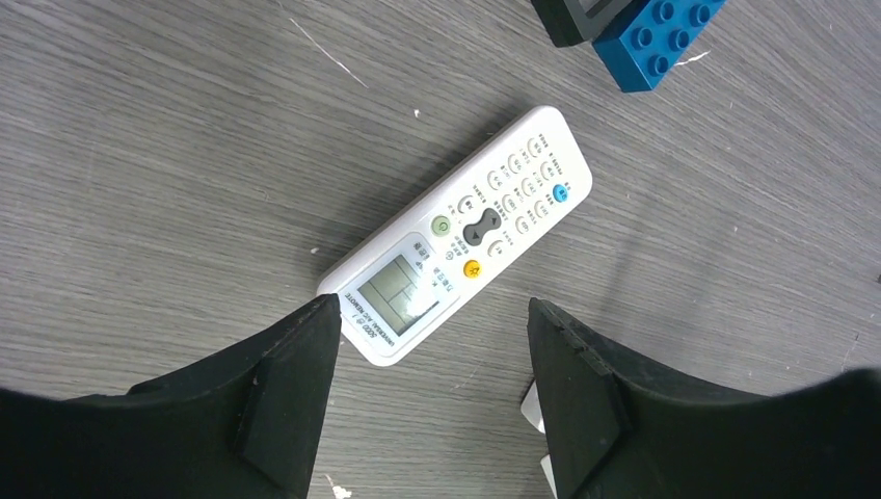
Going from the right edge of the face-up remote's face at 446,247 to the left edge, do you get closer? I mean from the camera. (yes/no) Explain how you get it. Normal (right, down, forward): [0.36, 0.23, -0.90]
Result: yes
